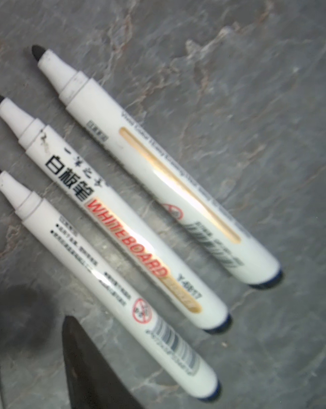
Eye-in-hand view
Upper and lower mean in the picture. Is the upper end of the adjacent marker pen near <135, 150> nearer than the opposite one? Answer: Yep
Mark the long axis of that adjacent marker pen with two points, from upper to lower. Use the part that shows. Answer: <32, 46> and <270, 287>
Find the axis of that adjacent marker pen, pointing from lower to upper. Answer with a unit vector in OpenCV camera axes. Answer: [-0.61, -0.70, -0.38]
